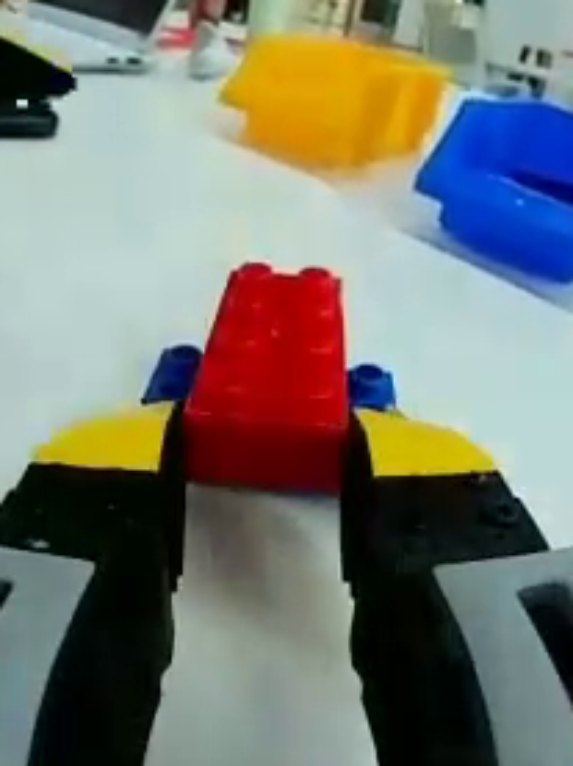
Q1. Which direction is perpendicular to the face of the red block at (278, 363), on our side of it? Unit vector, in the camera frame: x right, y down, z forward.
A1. (-0.02, -0.73, -0.68)

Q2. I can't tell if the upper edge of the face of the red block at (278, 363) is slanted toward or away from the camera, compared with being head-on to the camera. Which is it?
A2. away from the camera

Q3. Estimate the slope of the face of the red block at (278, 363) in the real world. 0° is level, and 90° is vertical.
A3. 13 deg

